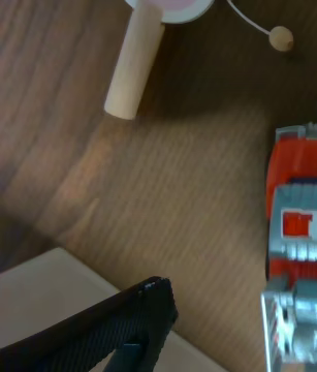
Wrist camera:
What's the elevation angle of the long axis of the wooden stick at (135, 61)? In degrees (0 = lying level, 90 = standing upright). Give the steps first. Ends: upper (153, 4); lower (118, 117)
Axis, lower to upper (right, down, forward): [0.28, -0.86, -0.42]
Up: [-0.50, 0.21, -0.84]
Result: 2°.
